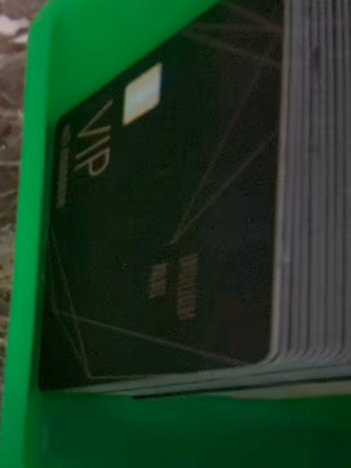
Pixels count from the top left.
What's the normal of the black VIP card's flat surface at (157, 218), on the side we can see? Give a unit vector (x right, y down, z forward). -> x=-0.61, y=-0.27, z=-0.75
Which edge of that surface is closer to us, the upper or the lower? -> lower
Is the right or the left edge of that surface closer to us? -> right
